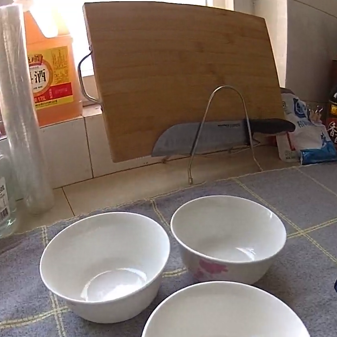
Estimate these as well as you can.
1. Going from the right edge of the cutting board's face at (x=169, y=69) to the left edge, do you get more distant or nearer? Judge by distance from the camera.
nearer
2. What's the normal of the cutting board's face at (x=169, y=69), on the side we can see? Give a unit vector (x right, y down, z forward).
(0.48, 0.02, -0.88)
